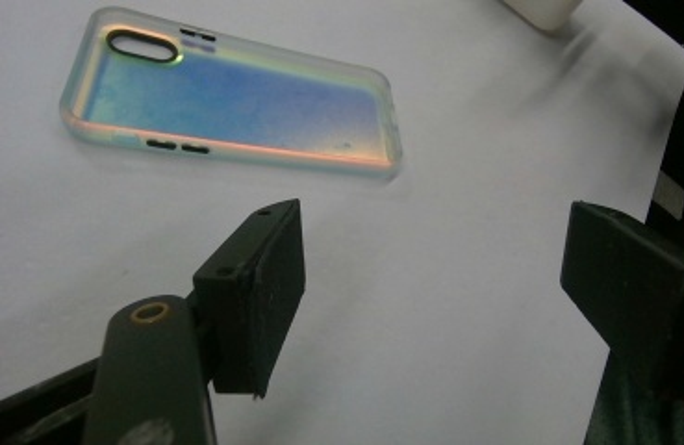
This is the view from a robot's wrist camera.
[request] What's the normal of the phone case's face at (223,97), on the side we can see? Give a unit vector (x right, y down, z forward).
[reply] (0.25, -0.49, -0.84)
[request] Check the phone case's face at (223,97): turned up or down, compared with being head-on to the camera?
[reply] Up
